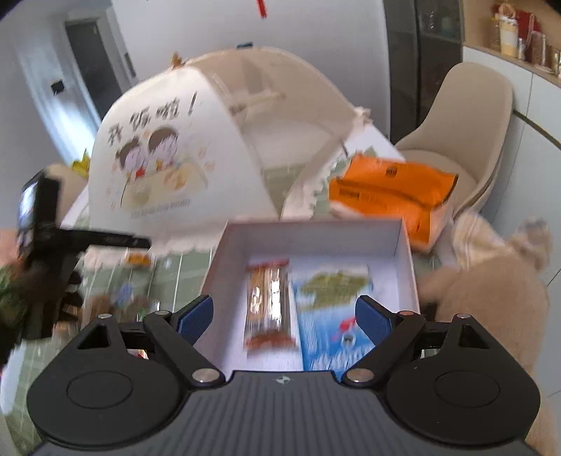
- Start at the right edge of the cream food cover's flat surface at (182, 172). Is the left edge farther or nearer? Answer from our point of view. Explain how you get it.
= Normal (right, down, forward): [-0.09, 0.17, -0.98]
Result: farther
